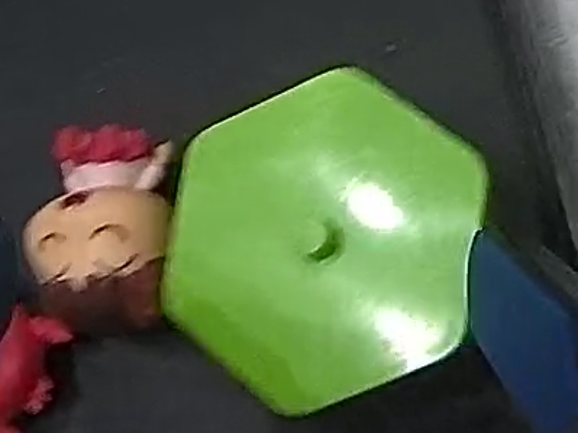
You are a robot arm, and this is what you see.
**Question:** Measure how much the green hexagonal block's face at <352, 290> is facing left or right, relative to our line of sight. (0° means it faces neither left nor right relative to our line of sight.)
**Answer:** 16° left.

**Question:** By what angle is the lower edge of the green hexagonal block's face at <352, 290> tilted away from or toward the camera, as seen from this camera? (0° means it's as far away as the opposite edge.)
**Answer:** 4° toward.

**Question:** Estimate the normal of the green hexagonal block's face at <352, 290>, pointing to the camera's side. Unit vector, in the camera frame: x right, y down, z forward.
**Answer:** (-0.33, -0.13, -0.94)

